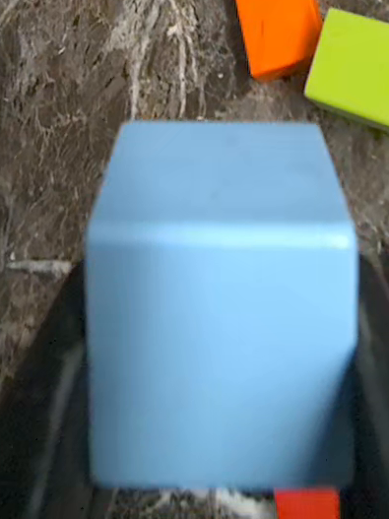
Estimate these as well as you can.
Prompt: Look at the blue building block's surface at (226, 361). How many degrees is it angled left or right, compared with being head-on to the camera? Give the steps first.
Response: Normal (right, down, forward): (-0.04, 0.46, -0.89)
Result: 0 deg

